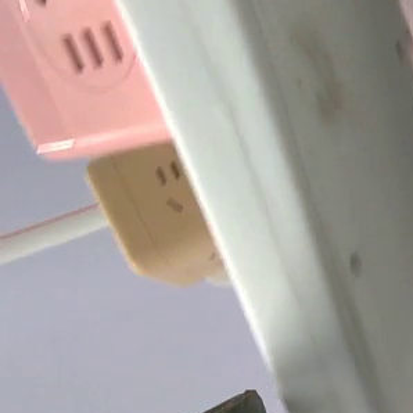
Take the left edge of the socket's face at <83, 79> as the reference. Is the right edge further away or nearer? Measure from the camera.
Nearer.
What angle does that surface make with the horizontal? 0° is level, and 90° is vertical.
61°.
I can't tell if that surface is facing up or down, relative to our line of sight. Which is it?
Down.
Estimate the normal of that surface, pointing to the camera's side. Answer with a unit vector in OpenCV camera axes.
[-0.54, 0.33, -0.77]
